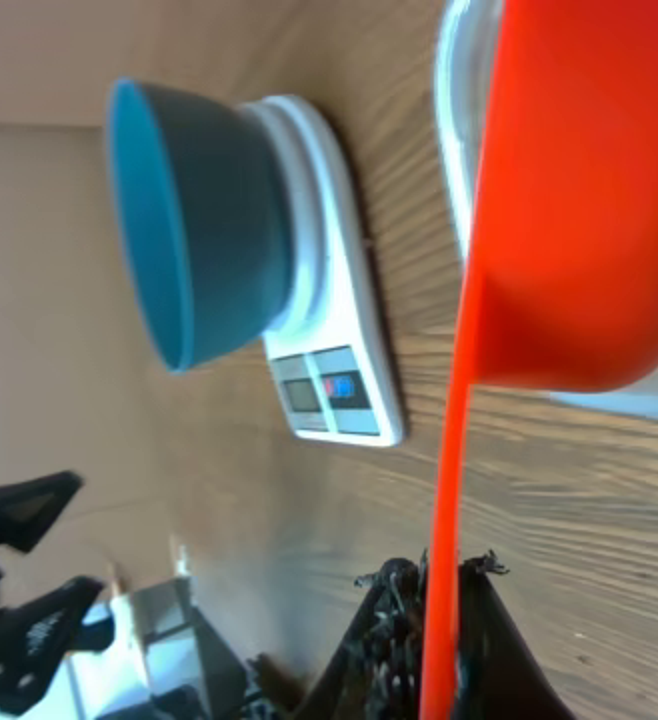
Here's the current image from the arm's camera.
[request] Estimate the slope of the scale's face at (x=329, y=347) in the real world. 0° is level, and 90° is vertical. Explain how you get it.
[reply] Normal (right, down, forward): (-0.87, 0.28, -0.40)
Up: (-0.90, 0.18, -0.40)
Result: 6°
